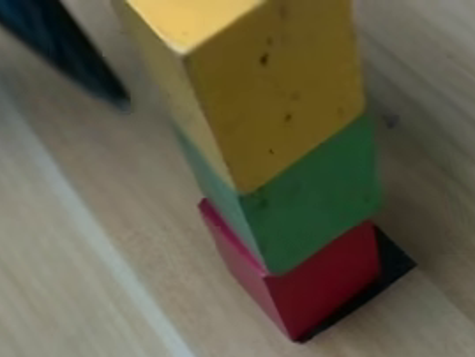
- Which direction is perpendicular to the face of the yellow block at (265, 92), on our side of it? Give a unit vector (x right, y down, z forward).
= x=0.48, y=0.55, z=-0.68
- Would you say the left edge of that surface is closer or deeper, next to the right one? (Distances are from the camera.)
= Closer.
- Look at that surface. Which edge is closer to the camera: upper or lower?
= Upper.
